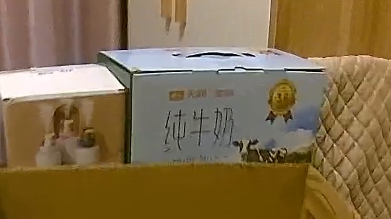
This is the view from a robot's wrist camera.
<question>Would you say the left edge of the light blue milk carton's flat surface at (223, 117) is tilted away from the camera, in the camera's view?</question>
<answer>no</answer>
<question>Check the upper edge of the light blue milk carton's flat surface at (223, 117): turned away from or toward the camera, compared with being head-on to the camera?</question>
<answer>toward the camera</answer>
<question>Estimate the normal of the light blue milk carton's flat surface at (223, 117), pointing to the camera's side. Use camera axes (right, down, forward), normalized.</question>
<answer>(0.46, 0.29, -0.84)</answer>
